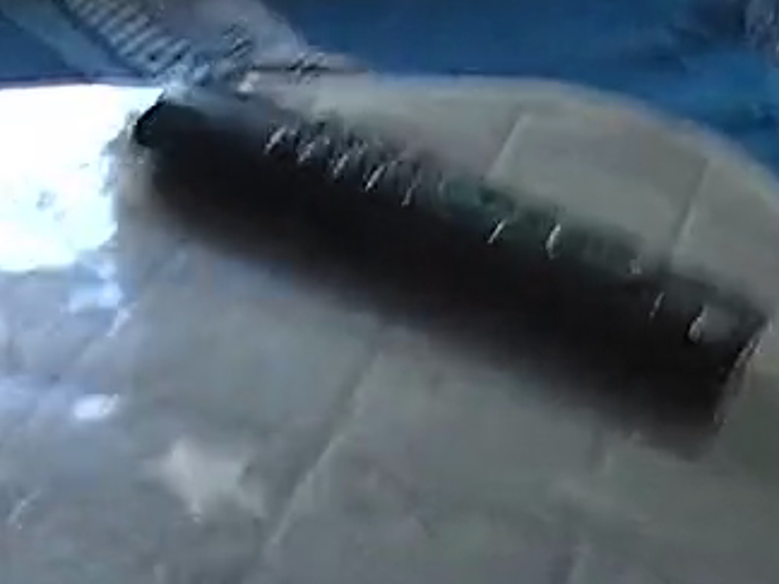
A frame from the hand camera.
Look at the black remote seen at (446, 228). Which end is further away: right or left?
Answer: the left end
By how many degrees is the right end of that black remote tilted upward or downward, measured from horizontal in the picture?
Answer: 24 degrees downward
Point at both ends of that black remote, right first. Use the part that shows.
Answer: (742, 370) and (146, 100)
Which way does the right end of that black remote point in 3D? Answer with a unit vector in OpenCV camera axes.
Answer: (0.87, 0.42, -0.28)
